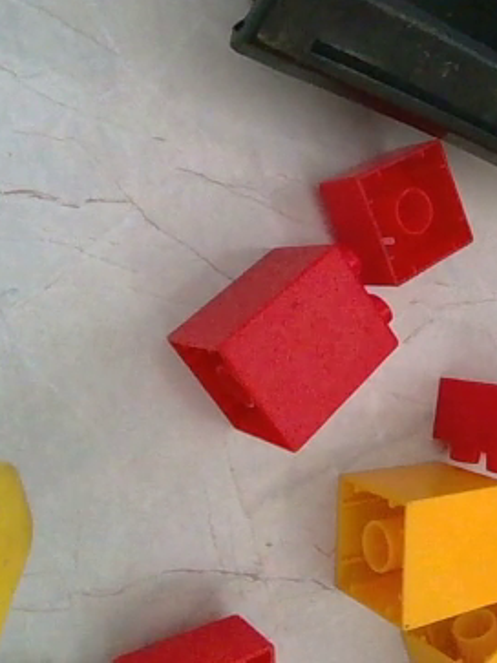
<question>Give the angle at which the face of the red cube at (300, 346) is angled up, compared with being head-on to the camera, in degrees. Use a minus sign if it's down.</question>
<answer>-6</answer>
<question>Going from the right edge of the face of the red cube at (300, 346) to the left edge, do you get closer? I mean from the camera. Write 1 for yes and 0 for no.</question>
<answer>1</answer>
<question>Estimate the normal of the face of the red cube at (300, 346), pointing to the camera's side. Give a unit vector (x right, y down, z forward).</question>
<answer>x=0.43, y=0.07, z=-0.90</answer>
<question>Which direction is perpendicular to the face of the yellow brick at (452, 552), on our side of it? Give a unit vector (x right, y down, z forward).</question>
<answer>x=0.43, y=0.05, z=-0.90</answer>
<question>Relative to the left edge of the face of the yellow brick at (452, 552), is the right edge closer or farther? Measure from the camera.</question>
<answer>Farther.</answer>
